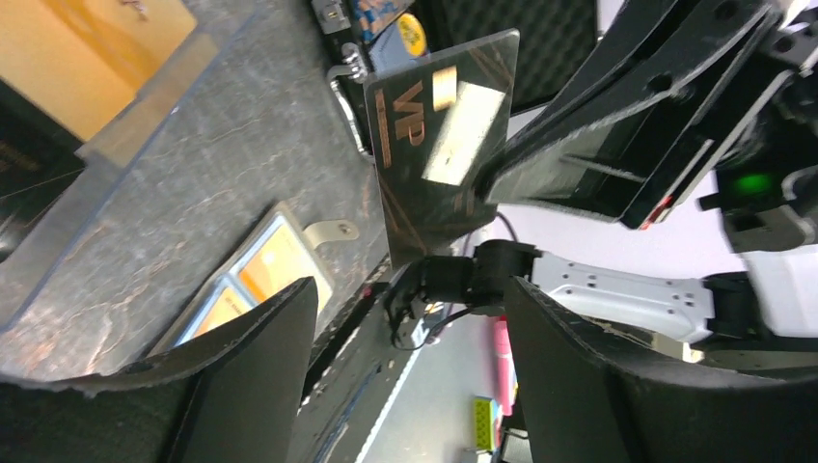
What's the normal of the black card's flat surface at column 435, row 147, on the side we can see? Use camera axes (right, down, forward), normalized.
(0.51, 0.56, -0.65)
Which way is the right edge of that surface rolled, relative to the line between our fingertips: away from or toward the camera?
away
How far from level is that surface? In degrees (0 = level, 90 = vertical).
41°
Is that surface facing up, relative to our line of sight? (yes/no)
no
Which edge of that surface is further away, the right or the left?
right
